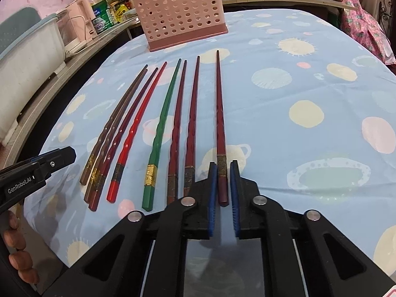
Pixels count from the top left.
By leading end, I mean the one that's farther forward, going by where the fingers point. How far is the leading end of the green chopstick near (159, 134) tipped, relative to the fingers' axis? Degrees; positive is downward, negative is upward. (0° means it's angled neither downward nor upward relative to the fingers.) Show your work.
Ends: upper (180, 58); lower (146, 211)
Axis, lower to upper (right, down, forward): (0.03, -0.82, 0.58)
Fingers: (0.14, -0.38, 0.91)
Result: -32

